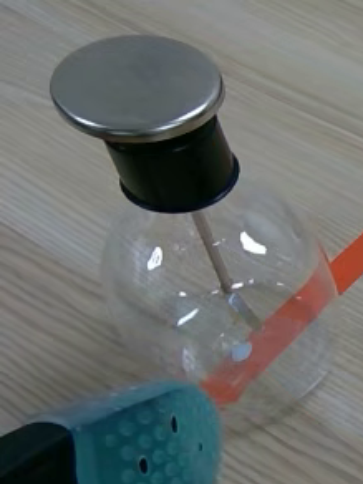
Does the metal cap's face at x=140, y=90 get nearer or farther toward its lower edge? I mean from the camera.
Nearer.
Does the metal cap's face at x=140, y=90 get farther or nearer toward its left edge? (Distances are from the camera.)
Farther.
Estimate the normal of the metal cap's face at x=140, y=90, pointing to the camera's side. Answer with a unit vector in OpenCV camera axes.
(-0.28, -0.67, -0.69)
